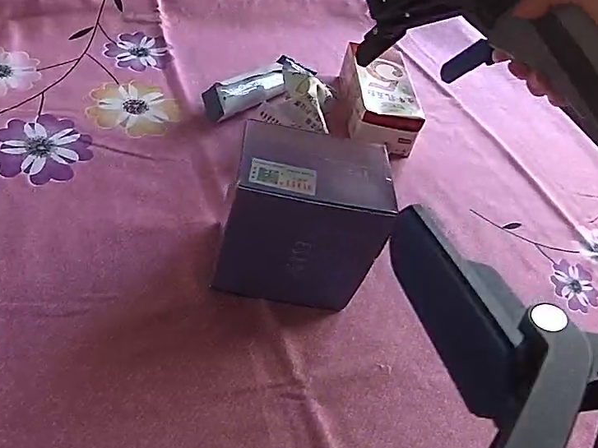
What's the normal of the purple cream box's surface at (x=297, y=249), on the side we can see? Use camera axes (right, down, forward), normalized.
(-0.03, 0.70, -0.71)

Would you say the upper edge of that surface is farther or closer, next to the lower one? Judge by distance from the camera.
Closer.

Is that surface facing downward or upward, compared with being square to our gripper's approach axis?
Downward.

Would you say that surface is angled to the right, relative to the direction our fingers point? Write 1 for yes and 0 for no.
0

